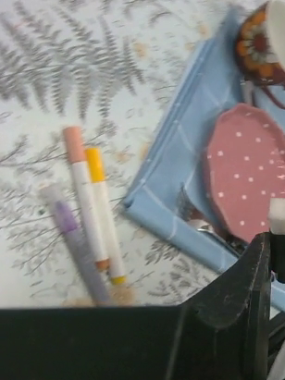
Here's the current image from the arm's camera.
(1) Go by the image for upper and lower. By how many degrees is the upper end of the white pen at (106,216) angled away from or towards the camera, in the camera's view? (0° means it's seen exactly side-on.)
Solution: 0 degrees.
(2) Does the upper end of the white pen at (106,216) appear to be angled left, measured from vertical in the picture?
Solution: Yes.
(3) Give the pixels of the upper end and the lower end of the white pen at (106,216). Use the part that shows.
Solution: (91,148) and (121,283)
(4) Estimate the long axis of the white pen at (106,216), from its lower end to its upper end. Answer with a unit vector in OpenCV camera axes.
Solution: x=-0.19, y=-0.98, z=0.05
